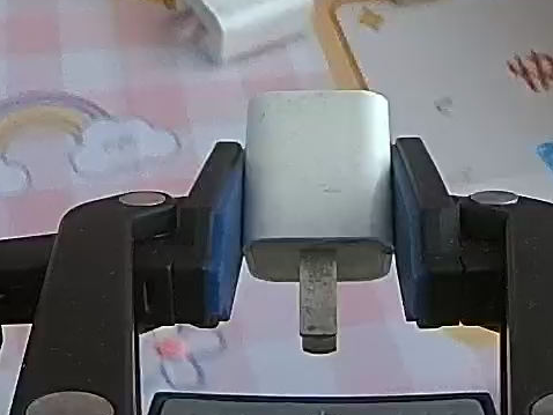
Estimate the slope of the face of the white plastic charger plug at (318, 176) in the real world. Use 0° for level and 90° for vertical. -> 18 degrees
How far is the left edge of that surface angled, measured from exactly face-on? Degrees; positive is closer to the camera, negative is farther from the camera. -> -4
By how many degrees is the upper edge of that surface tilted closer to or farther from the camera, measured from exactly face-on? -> 26 degrees farther from the camera
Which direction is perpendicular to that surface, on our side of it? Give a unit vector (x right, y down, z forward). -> (-0.11, -0.40, -0.91)
